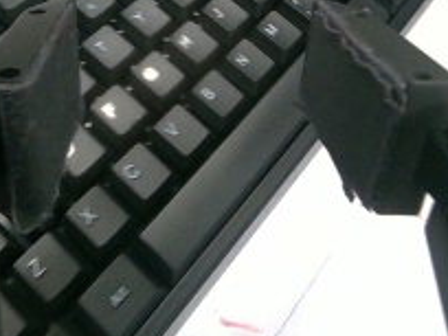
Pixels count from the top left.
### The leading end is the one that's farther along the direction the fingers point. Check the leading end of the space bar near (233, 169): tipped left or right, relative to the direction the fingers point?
Right.

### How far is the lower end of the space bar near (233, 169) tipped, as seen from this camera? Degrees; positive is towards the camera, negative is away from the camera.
26

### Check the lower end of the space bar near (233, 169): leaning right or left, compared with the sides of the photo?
Left.

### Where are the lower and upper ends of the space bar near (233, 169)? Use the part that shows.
(151, 267) and (313, 72)

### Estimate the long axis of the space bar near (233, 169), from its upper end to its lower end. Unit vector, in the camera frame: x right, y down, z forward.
[-0.59, 0.70, -0.40]

